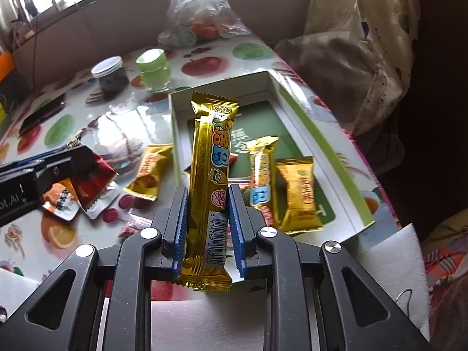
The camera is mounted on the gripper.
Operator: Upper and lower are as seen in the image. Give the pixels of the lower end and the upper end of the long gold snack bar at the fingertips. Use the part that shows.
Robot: (201, 291) and (216, 93)
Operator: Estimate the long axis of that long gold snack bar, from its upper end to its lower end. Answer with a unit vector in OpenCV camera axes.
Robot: (-0.03, 0.95, -0.32)
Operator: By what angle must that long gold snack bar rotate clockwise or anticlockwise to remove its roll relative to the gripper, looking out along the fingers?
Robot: Turn it 6° anticlockwise.
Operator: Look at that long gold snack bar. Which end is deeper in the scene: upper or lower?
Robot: Upper.
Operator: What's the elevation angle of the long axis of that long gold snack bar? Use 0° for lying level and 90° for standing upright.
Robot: 15°.
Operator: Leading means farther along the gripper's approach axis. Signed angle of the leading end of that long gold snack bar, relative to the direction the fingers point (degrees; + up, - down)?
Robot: 47
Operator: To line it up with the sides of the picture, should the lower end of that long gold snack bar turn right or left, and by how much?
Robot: Turn it 4° right.
